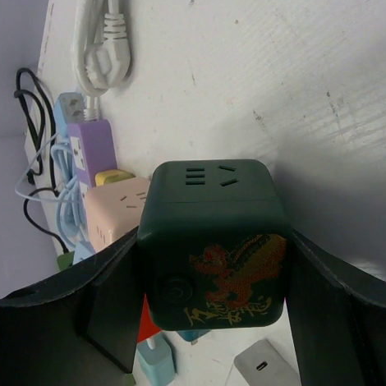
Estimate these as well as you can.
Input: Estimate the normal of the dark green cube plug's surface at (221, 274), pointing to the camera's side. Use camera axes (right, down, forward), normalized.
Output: x=-0.05, y=0.44, z=-0.90
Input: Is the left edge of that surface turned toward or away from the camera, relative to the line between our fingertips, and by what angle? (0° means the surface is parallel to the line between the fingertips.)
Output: 2 degrees toward the camera
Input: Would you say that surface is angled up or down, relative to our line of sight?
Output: Down
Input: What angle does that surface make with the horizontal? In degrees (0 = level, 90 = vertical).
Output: 53 degrees
